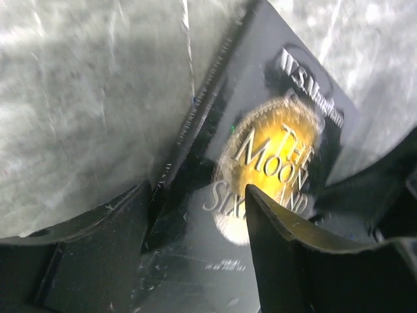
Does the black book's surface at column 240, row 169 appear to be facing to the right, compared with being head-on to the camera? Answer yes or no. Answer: Yes.
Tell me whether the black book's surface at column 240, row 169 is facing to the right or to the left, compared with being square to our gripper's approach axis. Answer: To the right.
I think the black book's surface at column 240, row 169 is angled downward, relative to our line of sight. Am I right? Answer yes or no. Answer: Yes.
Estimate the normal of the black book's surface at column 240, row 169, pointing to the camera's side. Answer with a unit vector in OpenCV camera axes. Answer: (0.51, 0.30, -0.81)
